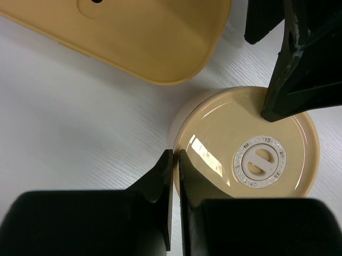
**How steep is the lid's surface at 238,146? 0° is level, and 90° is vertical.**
1 degree

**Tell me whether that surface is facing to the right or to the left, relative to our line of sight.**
to the right

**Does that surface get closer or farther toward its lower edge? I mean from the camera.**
farther

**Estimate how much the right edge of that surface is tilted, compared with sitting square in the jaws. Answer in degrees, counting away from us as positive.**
8

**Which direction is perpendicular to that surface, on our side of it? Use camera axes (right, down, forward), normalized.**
[0.10, 0.18, -0.98]

